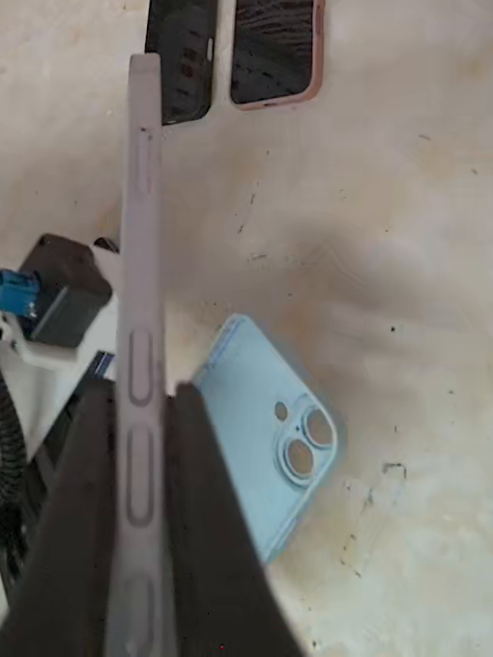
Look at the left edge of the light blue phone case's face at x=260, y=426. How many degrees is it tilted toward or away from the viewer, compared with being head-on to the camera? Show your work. Normal (right, down, forward): x=-0.49, y=-0.02, z=-0.87
Result: Away by 28°.
